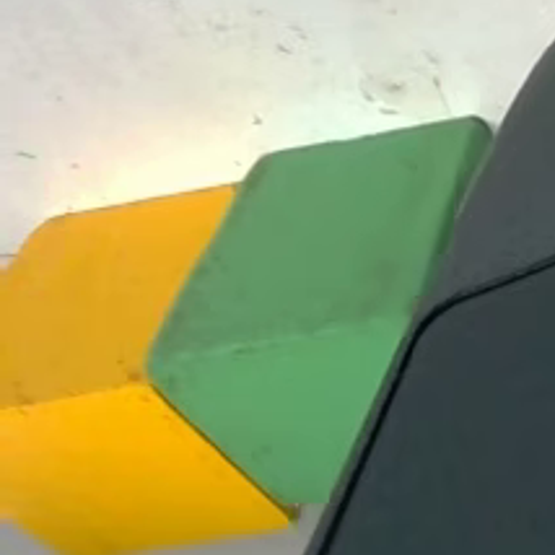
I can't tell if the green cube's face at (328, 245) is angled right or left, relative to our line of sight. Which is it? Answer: Left.
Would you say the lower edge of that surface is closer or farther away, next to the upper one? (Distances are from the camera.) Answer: Closer.
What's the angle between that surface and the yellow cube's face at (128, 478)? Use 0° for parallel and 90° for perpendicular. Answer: 84 degrees.
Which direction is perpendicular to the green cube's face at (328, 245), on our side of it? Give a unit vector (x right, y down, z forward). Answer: [-0.52, -0.58, -0.63]
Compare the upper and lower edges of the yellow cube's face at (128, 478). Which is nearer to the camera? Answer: The upper edge.
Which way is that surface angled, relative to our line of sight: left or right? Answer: Left.
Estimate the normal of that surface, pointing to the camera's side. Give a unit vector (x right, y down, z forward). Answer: [-0.29, 0.75, -0.60]
